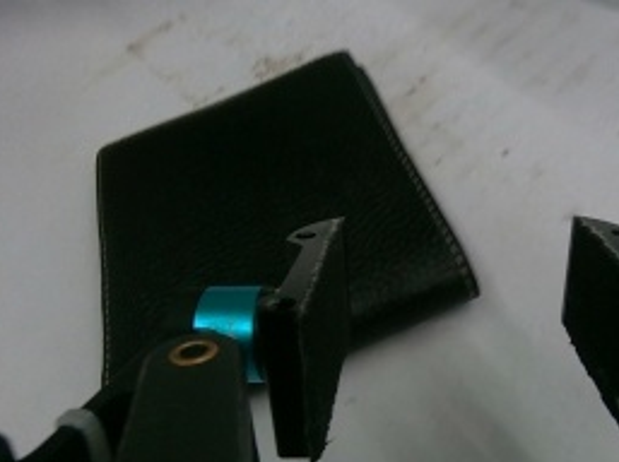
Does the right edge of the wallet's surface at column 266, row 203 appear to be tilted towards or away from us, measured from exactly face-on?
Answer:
Towards us
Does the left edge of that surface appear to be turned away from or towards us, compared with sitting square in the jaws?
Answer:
Away from us
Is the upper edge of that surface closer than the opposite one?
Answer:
No
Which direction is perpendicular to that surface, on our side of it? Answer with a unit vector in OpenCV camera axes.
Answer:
x=-0.33, y=-0.58, z=-0.74
